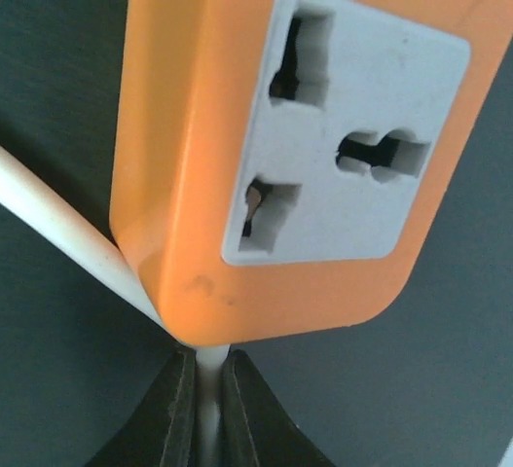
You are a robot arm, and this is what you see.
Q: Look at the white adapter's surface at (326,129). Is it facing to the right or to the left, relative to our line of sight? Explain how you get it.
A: Normal (right, down, forward): [0.48, 0.39, -0.79]
Result: right
